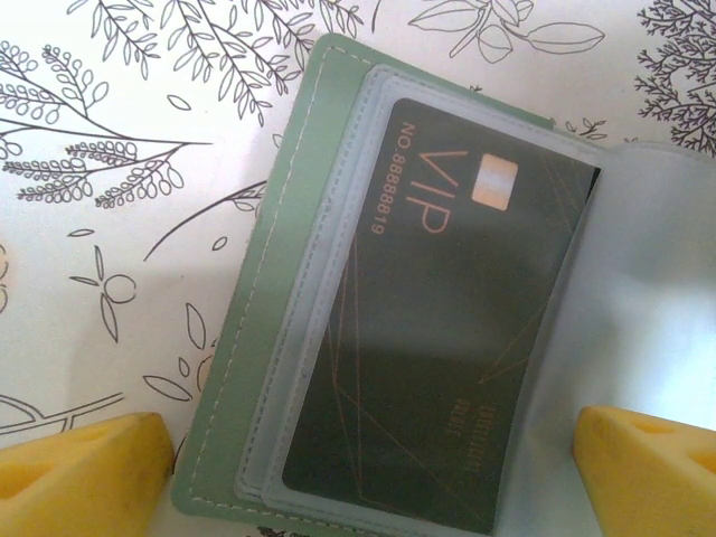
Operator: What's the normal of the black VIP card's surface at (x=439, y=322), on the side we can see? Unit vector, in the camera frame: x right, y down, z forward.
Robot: [0.09, -0.06, -0.99]
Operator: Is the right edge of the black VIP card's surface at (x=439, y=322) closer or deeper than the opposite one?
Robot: deeper
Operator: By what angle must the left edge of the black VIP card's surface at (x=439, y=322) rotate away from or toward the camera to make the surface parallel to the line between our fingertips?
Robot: turn it away from the camera by 6°
